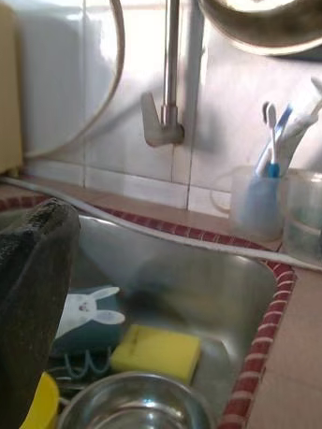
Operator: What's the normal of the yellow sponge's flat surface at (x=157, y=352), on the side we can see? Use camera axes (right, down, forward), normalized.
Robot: (-0.02, -0.86, -0.50)
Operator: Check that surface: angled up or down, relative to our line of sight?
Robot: up
